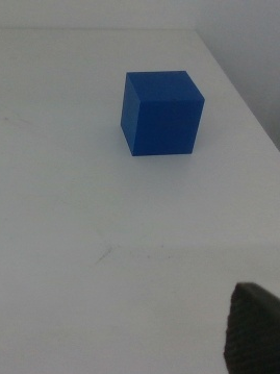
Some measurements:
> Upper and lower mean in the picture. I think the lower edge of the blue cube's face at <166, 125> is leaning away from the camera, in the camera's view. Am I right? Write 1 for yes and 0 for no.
1
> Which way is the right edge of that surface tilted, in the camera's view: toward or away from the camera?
Away from the camera.
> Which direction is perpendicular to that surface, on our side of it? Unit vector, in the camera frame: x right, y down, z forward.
(0.20, 0.67, -0.71)
